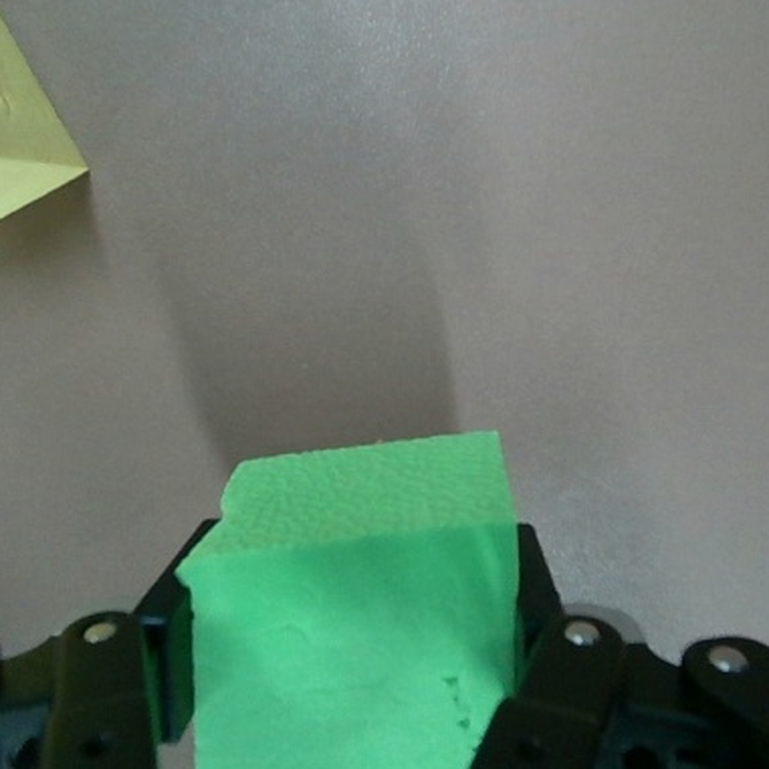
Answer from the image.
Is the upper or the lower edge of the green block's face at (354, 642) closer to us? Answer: upper
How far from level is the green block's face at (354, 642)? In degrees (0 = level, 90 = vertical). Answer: 5 deg
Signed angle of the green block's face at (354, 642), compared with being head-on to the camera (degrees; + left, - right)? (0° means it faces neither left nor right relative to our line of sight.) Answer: 3
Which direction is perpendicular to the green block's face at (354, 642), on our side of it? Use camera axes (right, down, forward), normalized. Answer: [-0.02, 0.14, -0.99]
